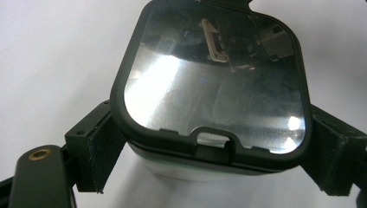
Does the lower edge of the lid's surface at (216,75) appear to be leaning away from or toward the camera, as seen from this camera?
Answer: toward
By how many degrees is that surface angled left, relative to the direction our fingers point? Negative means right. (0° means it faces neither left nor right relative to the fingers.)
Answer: -10
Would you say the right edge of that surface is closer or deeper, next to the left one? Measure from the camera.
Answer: deeper
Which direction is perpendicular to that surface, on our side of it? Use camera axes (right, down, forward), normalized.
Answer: x=0.13, y=-0.40, z=-0.91
